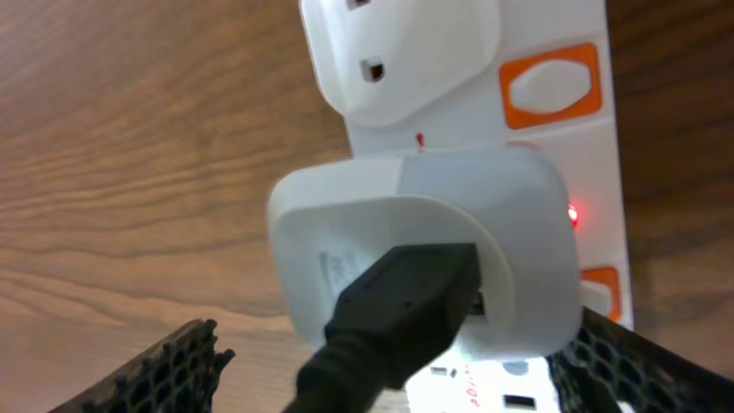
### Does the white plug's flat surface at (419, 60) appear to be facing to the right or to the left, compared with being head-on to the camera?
To the left.

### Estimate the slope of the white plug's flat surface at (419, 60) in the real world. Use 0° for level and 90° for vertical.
4 degrees.

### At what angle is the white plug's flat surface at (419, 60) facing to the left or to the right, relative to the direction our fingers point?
20 degrees to the left.

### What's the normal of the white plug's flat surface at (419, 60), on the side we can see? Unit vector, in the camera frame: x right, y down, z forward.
(-0.33, 0.32, -0.89)

